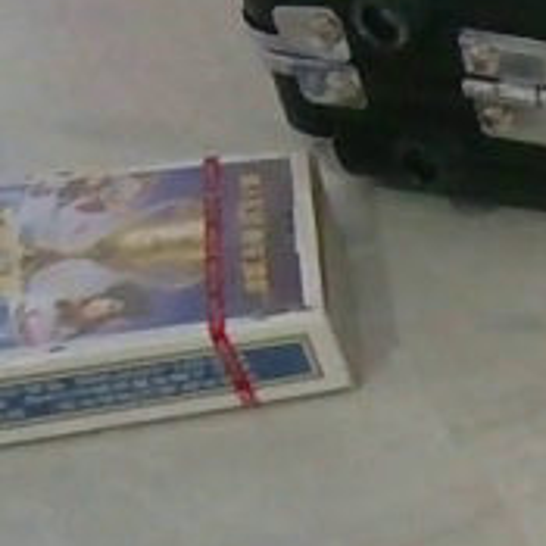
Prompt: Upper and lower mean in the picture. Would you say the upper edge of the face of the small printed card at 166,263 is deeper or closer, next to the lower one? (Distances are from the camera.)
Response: deeper

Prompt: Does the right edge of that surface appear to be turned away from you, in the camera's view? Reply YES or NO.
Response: NO

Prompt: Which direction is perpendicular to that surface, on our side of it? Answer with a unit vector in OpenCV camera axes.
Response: (-0.26, -0.78, -0.57)

